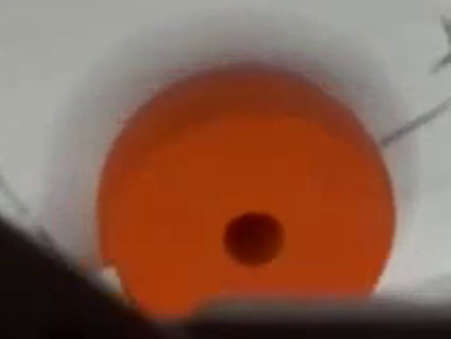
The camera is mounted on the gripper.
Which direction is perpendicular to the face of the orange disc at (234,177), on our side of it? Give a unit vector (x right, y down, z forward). (0.15, 0.42, -0.89)
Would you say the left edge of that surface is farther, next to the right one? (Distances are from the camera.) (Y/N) N
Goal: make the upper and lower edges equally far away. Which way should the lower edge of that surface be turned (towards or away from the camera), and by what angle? turn it towards the camera by 26 degrees
